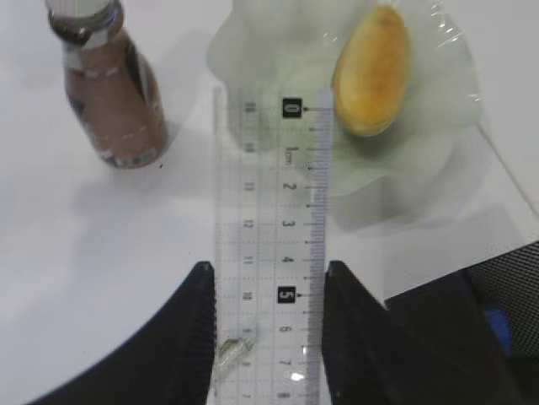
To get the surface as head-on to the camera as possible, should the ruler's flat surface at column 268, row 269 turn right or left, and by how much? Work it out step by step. Normal (right, down, forward): x=-0.02, y=0.23, z=-0.97
Result: turn it right by 1°
